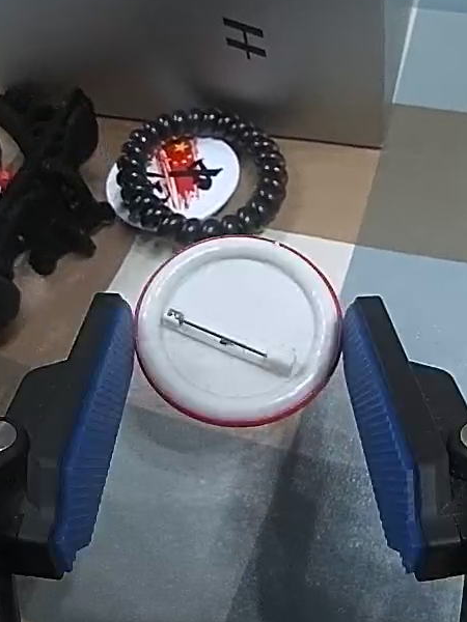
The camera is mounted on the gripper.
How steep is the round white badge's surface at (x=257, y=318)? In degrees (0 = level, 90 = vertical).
10 degrees
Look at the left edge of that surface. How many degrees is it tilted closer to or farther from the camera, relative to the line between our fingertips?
2 degrees farther
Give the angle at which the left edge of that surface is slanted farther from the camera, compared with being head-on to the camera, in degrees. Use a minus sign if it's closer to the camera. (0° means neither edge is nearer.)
1
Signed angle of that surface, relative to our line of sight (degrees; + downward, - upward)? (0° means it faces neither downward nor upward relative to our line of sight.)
-22
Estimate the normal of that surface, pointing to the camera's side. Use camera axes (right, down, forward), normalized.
[-0.04, -0.39, -0.92]
